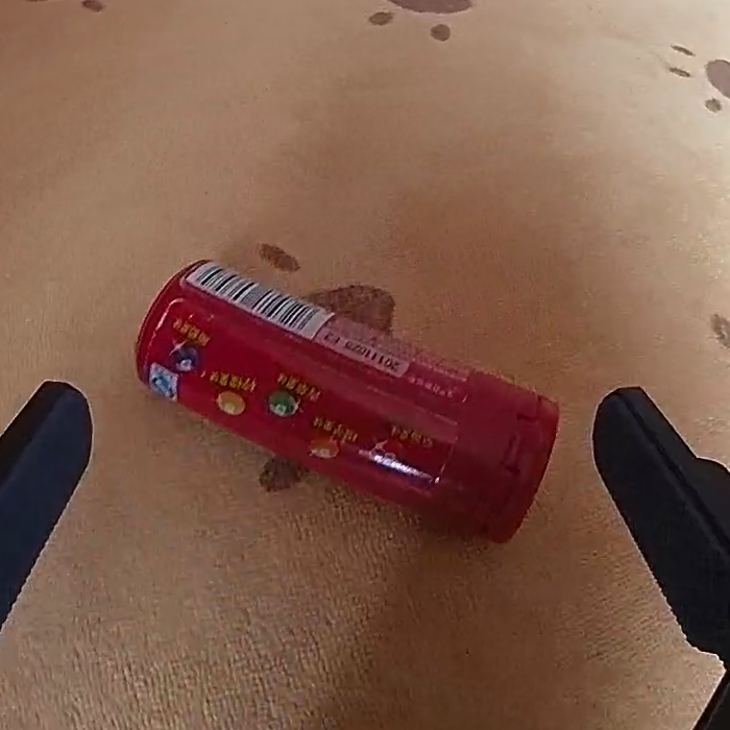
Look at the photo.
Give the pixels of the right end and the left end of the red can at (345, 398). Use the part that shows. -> (541, 481) and (153, 303)
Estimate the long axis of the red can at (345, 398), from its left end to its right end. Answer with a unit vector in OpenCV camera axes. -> (0.90, 0.41, -0.13)
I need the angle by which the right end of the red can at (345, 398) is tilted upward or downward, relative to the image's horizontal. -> 25 deg down.
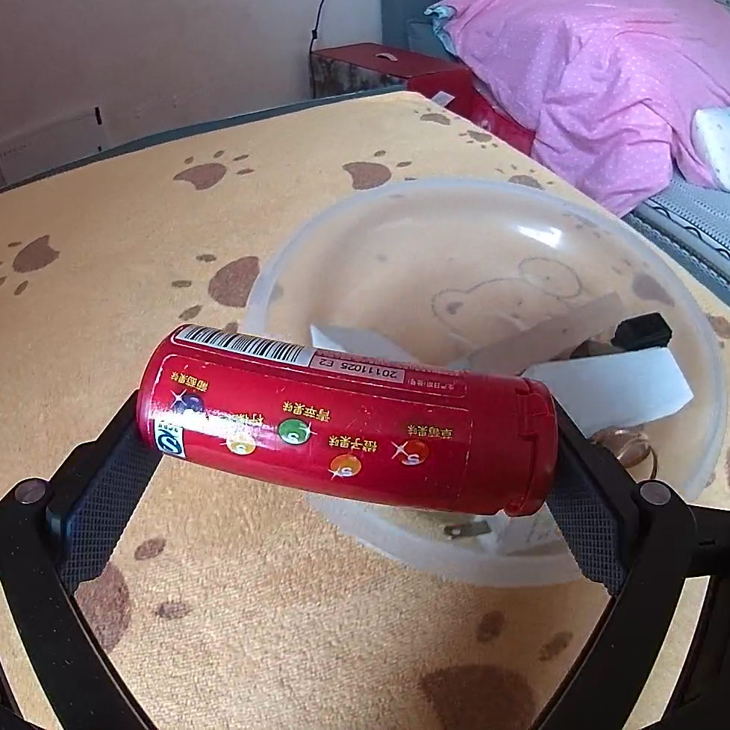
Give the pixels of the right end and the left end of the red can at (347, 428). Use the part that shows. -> (556, 454) and (141, 379)
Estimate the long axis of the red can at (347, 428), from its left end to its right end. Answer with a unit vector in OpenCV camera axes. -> (0.98, 0.17, -0.04)
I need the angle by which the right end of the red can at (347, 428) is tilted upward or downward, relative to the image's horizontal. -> 10 deg down.
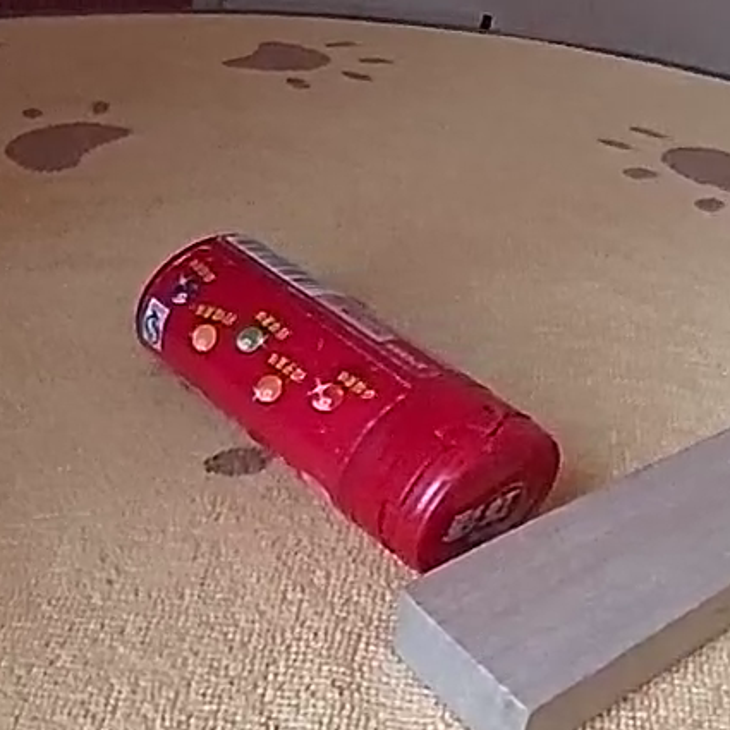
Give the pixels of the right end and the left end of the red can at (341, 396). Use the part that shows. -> (519, 533) and (163, 262)
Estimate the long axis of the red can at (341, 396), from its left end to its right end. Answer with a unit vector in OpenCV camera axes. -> (0.64, 0.47, -0.61)
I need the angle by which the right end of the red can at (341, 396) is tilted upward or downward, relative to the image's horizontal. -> 37 deg down.
